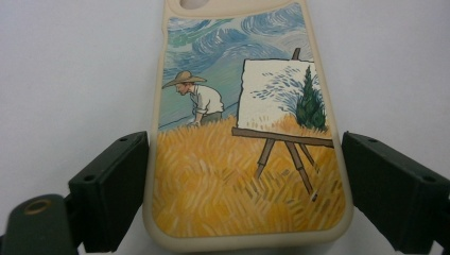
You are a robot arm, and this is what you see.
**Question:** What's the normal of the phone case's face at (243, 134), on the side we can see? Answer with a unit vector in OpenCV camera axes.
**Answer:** [-0.04, -0.40, -0.92]

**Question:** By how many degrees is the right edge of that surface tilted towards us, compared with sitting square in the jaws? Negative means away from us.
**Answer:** 3

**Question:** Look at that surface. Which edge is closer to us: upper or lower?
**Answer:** lower

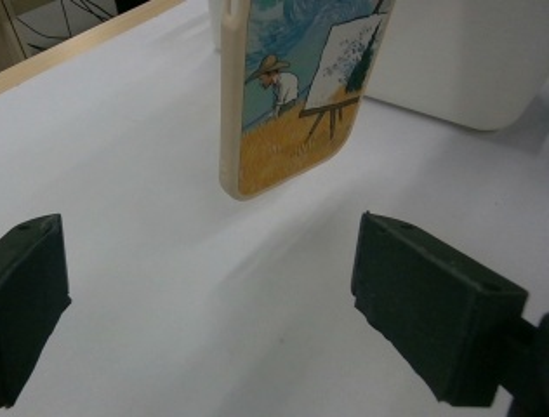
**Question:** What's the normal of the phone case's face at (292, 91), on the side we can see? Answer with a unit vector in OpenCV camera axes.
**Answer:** [0.64, 0.55, -0.54]

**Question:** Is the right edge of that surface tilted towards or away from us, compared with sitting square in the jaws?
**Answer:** away

